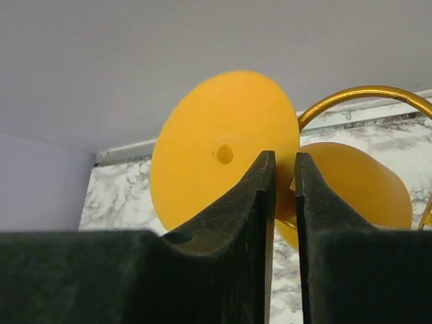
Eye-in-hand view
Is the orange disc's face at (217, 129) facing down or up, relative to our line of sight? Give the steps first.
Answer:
Normal (right, down, forward): (-0.58, -0.19, -0.79)
Result: up
